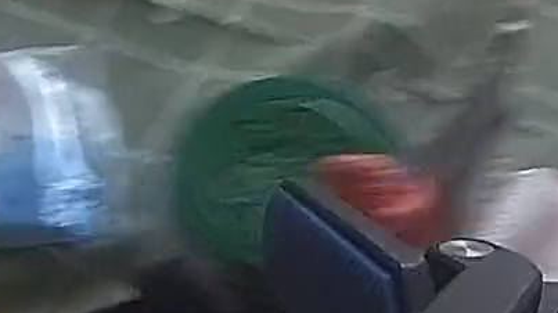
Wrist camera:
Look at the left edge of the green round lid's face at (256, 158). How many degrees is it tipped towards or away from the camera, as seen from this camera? 5 degrees towards
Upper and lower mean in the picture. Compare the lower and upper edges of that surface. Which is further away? upper
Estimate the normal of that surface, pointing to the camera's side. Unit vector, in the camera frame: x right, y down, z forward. [0.09, -0.57, -0.81]
